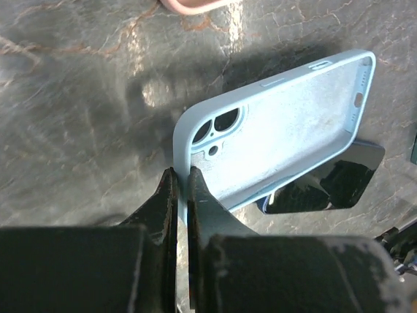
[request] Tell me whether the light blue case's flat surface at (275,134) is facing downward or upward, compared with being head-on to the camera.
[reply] Downward.
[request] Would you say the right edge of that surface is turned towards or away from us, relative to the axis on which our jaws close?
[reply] Away from us.
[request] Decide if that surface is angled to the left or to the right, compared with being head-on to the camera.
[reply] To the right.
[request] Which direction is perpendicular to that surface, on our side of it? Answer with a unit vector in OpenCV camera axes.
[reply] x=0.56, y=0.47, z=-0.68
